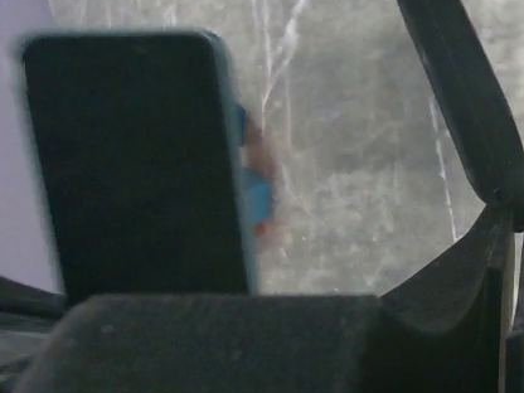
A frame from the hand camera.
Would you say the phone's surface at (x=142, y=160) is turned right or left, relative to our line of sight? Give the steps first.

Normal (right, down, forward): x=-0.27, y=0.35, z=-0.90
Result: Left.

